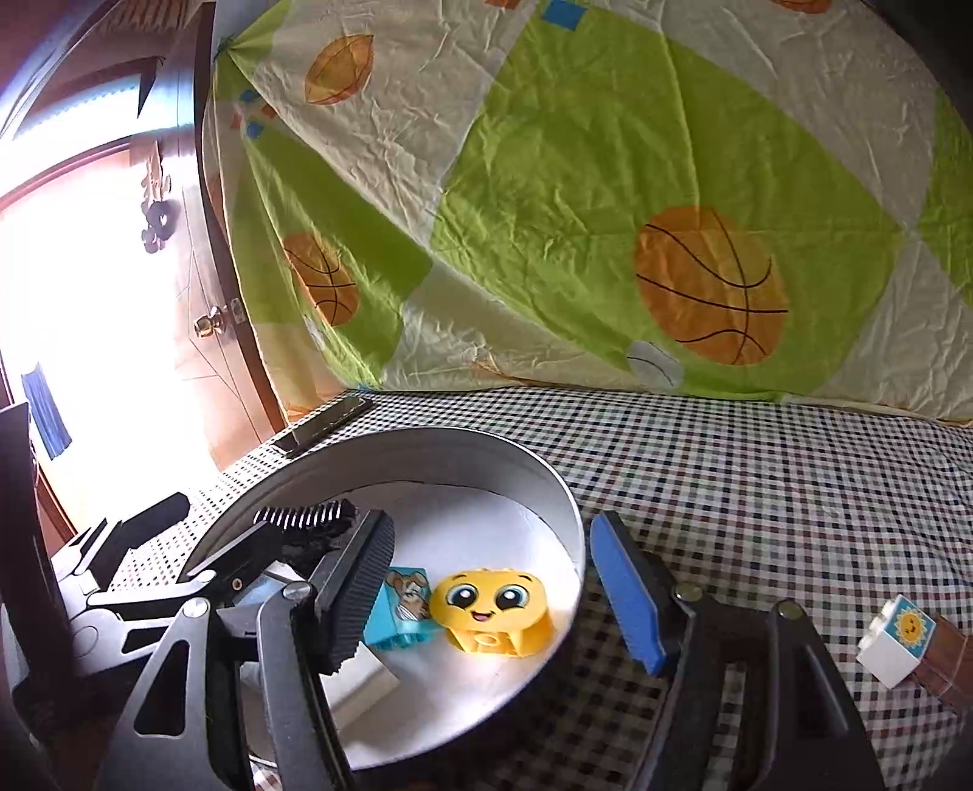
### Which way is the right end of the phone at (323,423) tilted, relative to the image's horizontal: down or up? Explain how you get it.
Ends: right (369,393); left (278,454)
Result: Up.

